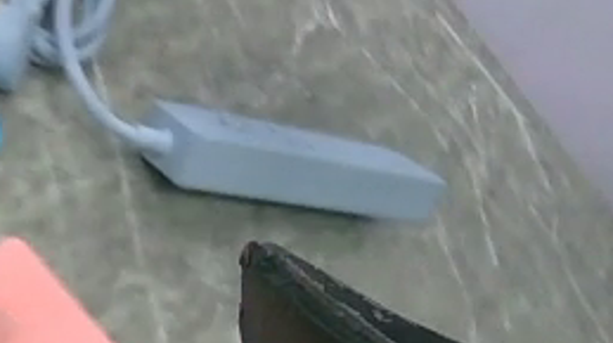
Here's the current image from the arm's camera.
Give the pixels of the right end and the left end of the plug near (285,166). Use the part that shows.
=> (442,198) and (141,137)
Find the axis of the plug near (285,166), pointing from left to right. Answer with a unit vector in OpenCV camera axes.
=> [0.70, 0.14, 0.70]
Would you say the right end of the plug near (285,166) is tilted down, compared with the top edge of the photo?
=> yes
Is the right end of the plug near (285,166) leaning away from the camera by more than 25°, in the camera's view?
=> yes
